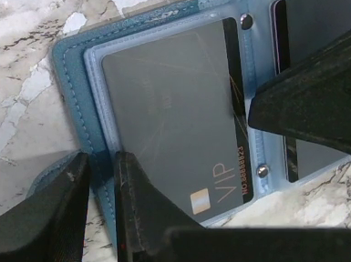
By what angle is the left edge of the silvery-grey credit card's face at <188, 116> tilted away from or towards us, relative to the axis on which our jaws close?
20 degrees towards us
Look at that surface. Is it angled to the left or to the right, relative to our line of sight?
to the right
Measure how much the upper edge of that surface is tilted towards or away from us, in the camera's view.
20 degrees towards us
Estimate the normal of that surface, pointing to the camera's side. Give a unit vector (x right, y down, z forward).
x=0.46, y=0.32, z=-0.83
